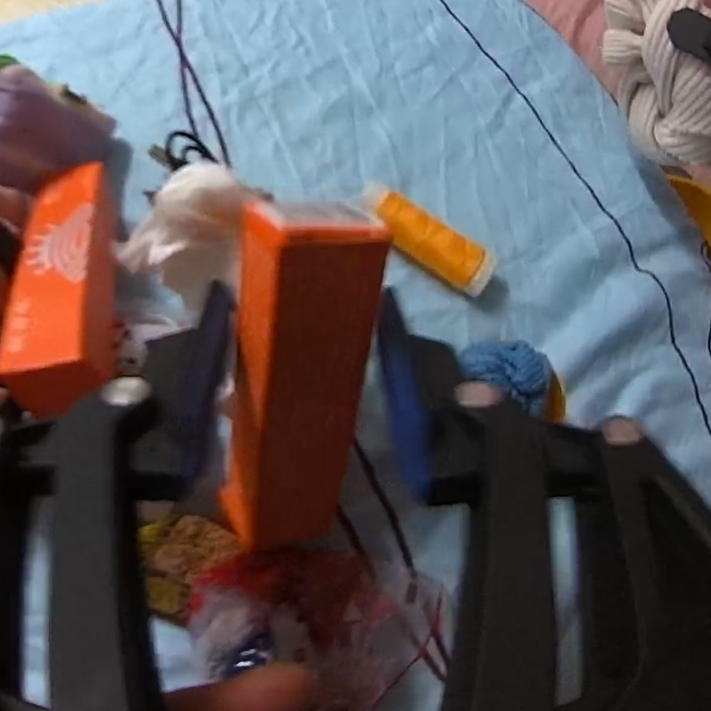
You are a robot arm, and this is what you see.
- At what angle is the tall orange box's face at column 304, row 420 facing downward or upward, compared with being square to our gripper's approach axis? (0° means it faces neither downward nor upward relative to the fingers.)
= upward by 7 degrees
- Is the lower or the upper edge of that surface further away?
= the lower edge
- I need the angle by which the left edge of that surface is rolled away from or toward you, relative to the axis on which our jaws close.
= toward me by 17 degrees
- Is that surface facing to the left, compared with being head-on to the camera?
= nope
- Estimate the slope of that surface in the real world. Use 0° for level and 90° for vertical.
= 46 degrees
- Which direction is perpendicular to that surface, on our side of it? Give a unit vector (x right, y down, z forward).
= (0.41, 0.45, -0.80)
